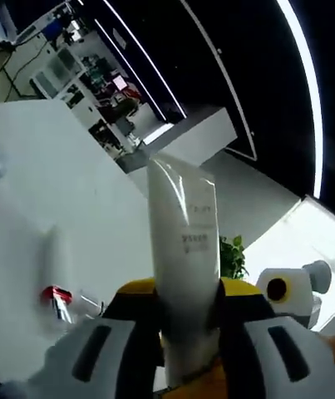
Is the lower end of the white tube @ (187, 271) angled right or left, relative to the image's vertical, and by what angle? 2° right
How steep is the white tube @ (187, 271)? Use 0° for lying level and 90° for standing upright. 35°
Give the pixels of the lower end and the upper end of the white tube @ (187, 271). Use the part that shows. (193, 385) and (183, 153)
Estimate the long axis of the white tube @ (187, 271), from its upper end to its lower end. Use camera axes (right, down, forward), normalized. (0.02, 0.99, -0.14)
